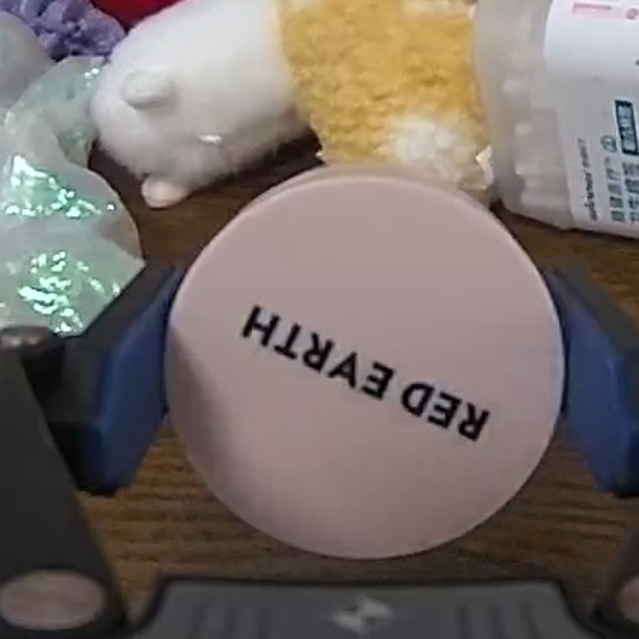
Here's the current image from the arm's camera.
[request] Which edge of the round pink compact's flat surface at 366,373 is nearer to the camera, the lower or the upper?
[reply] the upper edge
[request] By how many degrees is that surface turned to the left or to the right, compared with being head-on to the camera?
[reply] 7 deg to the left
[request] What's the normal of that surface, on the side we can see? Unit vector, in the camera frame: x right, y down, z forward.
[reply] x=-0.17, y=0.19, z=-0.97
